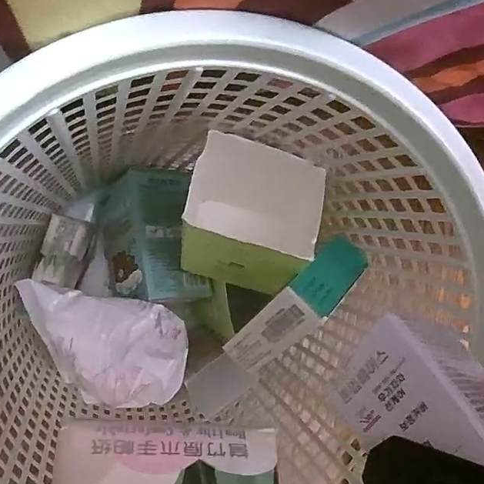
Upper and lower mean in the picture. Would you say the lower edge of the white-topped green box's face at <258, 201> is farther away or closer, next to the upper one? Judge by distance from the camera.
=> closer
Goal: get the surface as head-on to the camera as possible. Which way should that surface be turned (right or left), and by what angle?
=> turn it left by 14°
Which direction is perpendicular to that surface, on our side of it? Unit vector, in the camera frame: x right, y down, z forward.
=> (0.20, -0.29, -0.94)
